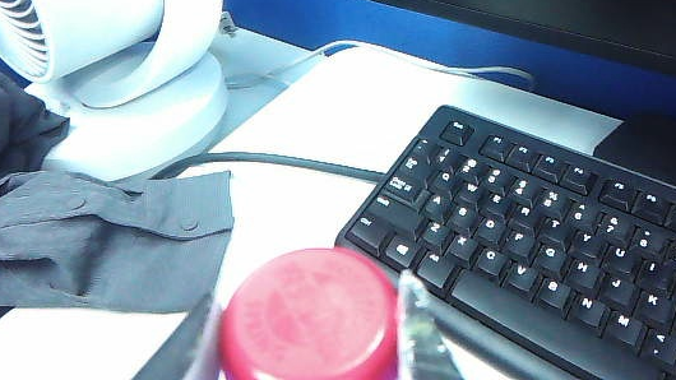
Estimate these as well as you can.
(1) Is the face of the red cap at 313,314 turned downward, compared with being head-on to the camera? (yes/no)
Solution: No
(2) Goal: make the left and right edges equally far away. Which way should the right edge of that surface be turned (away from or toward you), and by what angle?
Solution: Turn it away from me by 4 degrees
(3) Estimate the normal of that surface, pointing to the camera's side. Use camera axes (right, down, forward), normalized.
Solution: [-0.03, -0.72, -0.69]
